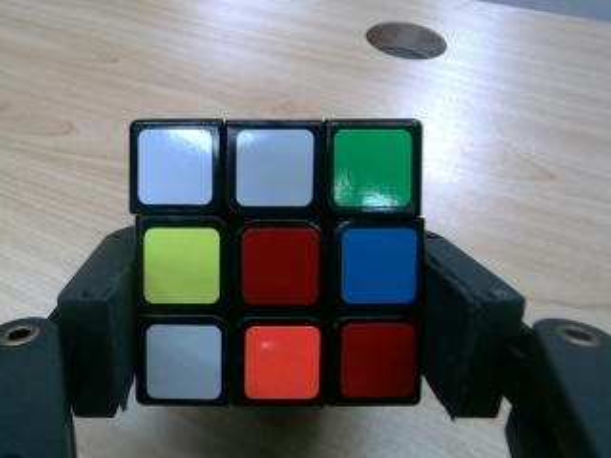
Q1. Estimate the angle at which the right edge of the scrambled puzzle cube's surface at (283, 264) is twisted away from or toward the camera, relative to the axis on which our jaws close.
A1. 3 degrees toward.

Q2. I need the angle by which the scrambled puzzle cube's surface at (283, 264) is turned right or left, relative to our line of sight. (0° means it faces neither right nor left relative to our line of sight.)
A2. 4 degrees right.

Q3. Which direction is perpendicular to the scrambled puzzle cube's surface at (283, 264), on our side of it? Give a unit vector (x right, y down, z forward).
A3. [0.12, 0.00, -0.99]

